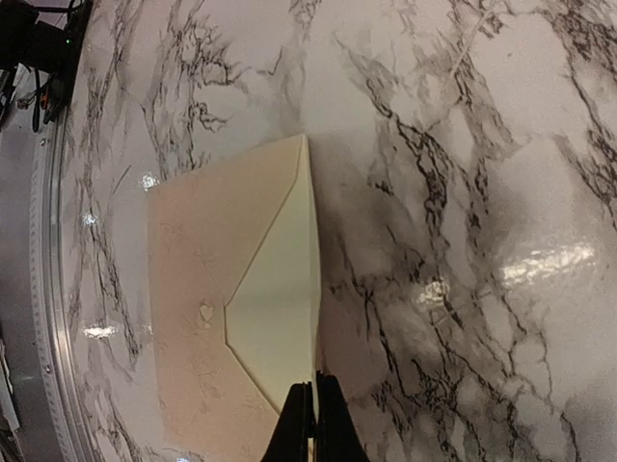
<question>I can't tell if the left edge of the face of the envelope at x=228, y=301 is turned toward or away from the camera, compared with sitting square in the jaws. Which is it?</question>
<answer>away</answer>
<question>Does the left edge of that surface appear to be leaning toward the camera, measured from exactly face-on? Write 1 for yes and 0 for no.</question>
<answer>0</answer>
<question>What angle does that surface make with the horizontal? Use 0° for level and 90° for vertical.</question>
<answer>1°</answer>
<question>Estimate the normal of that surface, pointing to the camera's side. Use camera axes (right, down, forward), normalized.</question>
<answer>[-0.47, -0.09, -0.88]</answer>
